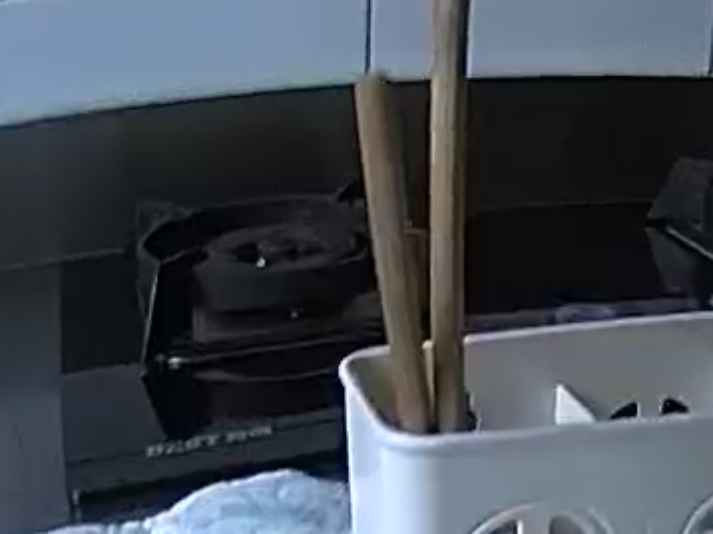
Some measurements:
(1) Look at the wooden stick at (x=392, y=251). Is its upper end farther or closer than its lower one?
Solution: closer
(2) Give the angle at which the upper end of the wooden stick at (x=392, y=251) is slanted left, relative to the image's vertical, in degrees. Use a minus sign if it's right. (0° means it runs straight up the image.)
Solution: 8
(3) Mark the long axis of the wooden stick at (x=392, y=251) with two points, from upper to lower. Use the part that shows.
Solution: (x=370, y=70) and (x=418, y=433)
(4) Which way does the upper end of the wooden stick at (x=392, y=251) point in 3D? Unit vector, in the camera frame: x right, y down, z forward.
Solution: (-0.14, -0.74, -0.66)
